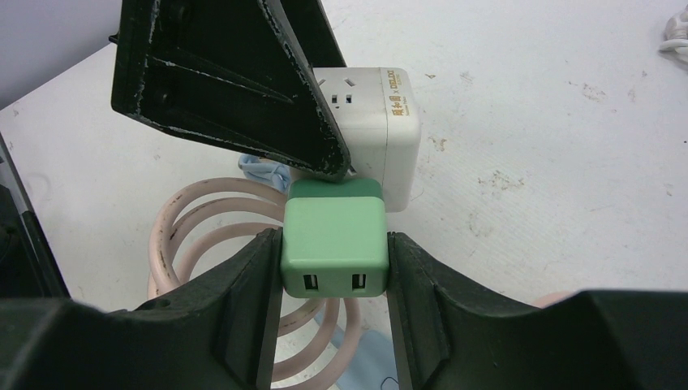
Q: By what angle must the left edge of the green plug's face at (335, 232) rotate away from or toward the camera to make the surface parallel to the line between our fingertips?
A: turn it toward the camera by 1°
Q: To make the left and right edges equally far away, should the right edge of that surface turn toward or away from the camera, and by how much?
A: turn it away from the camera by 2°
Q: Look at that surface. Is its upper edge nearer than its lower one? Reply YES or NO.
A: NO
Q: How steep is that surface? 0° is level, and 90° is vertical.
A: 11°
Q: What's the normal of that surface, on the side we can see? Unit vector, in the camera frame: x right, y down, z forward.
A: x=-0.01, y=-0.60, z=-0.80
